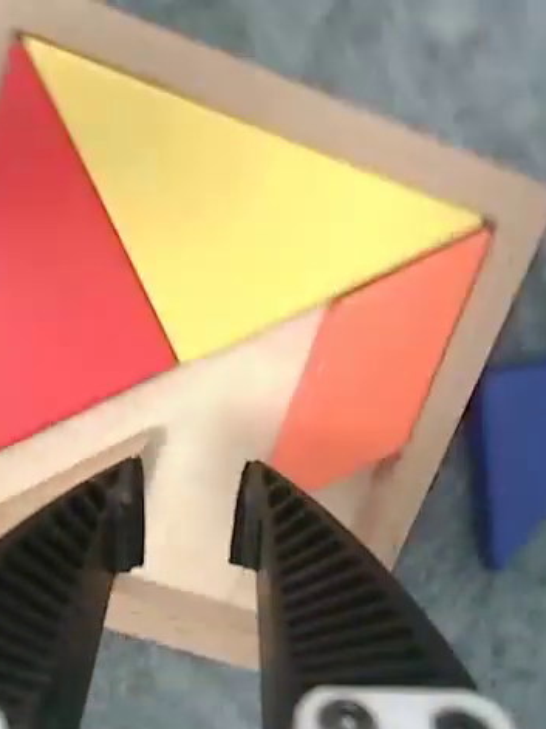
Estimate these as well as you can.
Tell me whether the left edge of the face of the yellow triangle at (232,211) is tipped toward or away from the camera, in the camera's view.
Toward

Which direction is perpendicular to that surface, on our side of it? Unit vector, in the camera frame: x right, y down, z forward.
[0.21, 0.20, -0.96]

